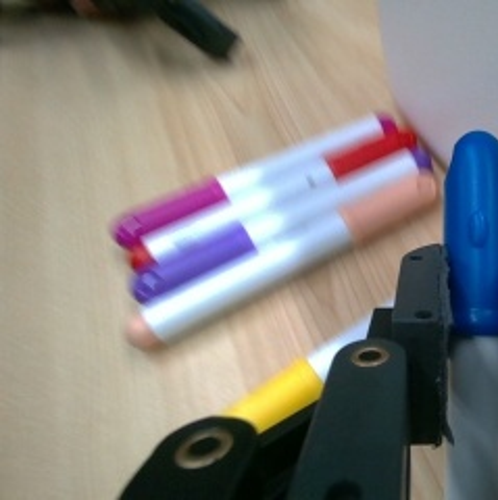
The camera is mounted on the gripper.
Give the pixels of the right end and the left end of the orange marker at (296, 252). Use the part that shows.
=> (436, 182) and (127, 337)
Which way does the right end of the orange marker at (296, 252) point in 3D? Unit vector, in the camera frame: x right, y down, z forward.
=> [0.89, -0.46, -0.02]
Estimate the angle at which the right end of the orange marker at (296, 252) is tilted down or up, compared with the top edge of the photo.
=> up by 27 degrees
